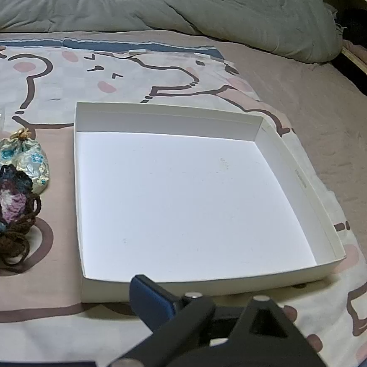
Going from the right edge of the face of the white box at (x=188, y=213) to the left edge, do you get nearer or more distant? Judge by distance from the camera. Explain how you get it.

Normal (right, down, forward): (0.28, -0.69, -0.66)
Result: nearer

